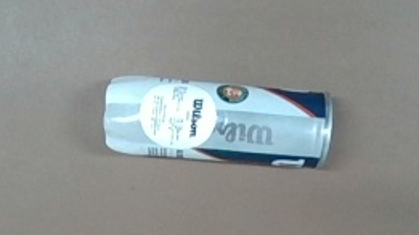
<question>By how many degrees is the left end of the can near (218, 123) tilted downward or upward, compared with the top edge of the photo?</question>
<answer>Up by 4°.</answer>
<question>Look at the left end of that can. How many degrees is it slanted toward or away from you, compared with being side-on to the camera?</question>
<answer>0°.</answer>
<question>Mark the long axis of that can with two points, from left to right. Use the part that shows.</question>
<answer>(105, 115) and (331, 131)</answer>
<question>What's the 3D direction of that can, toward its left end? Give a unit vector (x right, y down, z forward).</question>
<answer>[-1.00, -0.07, 0.01]</answer>
